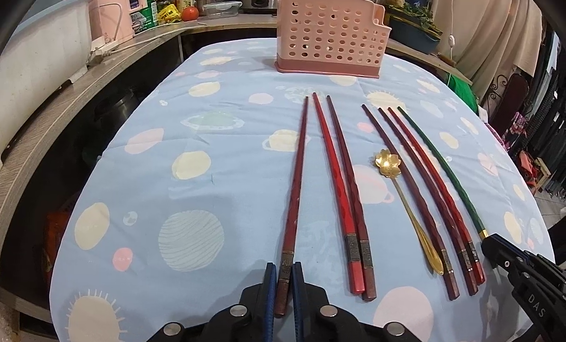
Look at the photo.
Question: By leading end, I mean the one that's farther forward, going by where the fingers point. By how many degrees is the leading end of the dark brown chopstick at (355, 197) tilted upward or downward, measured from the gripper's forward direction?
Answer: 41 degrees upward

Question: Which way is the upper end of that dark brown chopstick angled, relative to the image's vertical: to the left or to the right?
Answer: to the left

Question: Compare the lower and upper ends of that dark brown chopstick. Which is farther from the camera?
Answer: the upper end

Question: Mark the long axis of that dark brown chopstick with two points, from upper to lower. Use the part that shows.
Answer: (327, 95) and (371, 300)

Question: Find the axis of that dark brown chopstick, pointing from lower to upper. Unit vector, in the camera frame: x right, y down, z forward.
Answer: (0.02, -0.72, 0.69)

